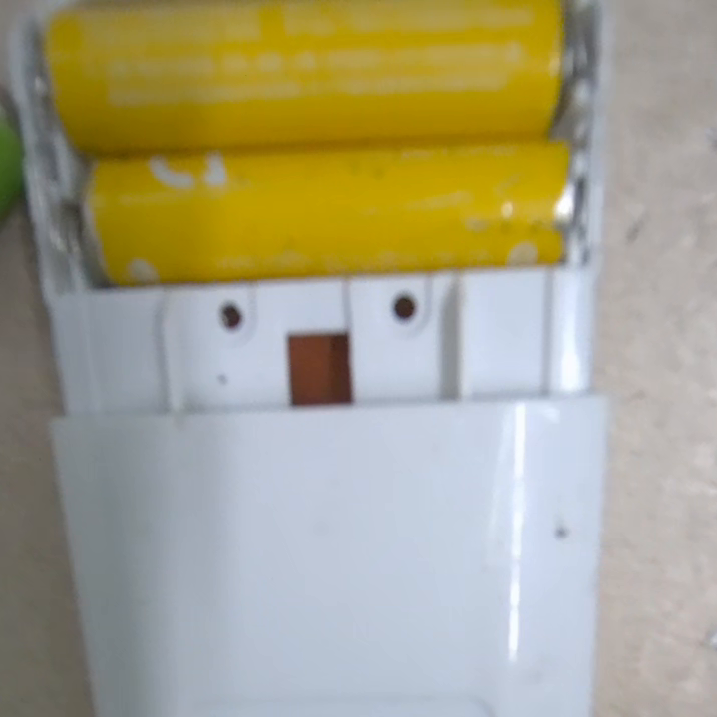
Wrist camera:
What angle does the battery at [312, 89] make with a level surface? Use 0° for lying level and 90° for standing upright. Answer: 1°
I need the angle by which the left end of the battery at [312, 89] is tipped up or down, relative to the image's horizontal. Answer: 1° down
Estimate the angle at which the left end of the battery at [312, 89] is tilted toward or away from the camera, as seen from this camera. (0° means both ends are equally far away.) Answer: 5° away
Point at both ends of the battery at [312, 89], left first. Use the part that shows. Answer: [51, 92] and [563, 87]
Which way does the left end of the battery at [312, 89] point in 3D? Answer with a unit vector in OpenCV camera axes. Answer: x=-1.00, y=0.00, z=0.03
